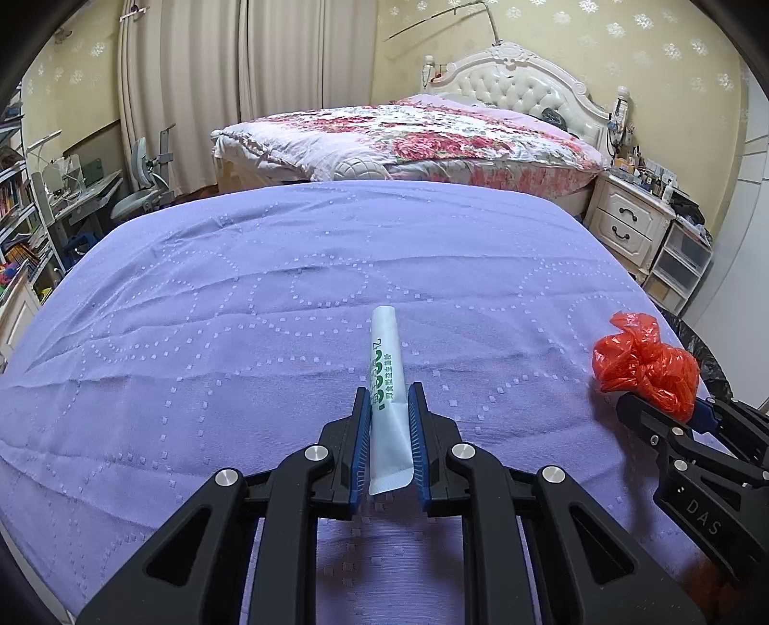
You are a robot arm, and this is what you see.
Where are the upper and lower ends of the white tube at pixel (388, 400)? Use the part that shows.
(382, 306) and (394, 493)

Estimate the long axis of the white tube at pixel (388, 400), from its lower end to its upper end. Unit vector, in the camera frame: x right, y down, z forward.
(-0.04, -0.70, 0.71)

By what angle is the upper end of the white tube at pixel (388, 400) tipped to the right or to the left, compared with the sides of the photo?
left by 3 deg

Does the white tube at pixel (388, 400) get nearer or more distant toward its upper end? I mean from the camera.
more distant

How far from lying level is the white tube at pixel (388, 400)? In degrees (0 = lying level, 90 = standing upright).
1 deg

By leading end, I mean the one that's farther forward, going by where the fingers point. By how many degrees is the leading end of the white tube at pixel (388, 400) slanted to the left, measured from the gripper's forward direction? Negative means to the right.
3

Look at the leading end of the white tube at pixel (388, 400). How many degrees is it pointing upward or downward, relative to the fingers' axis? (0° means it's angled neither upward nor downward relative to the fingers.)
up by 32 deg

